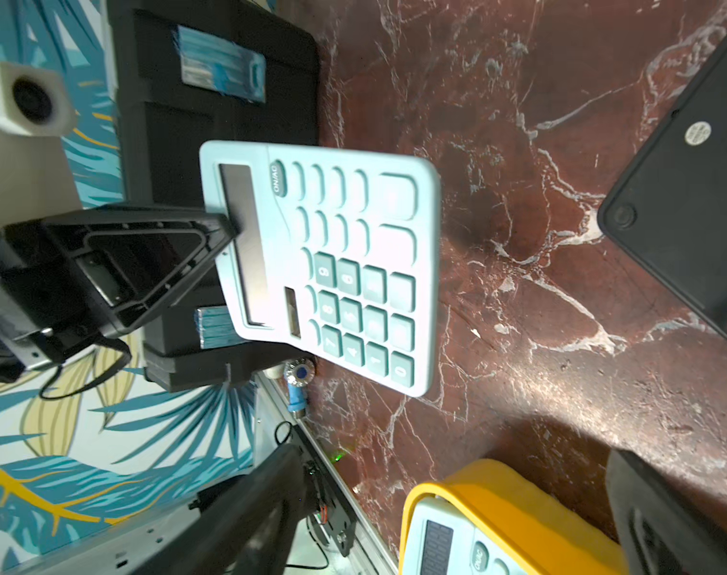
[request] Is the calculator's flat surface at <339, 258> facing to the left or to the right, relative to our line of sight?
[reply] To the left
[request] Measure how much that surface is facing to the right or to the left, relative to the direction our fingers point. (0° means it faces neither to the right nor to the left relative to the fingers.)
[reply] 24 degrees to the left
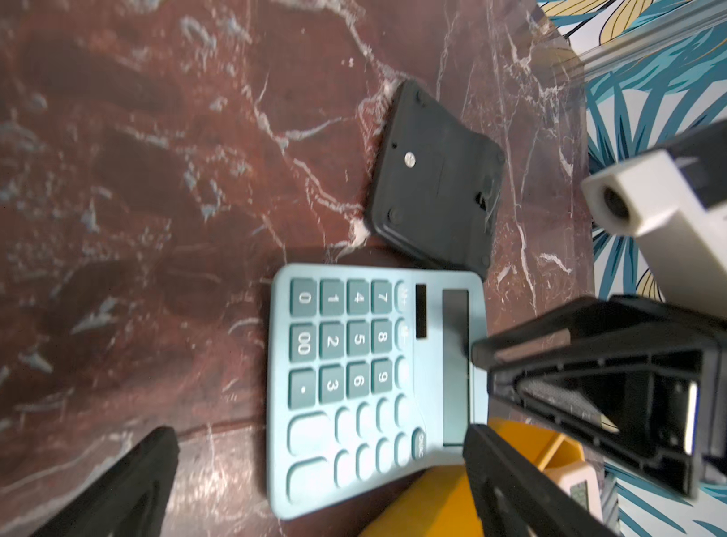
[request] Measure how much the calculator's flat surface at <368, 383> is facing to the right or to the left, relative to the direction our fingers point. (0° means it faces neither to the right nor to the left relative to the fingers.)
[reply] 31 degrees to the right
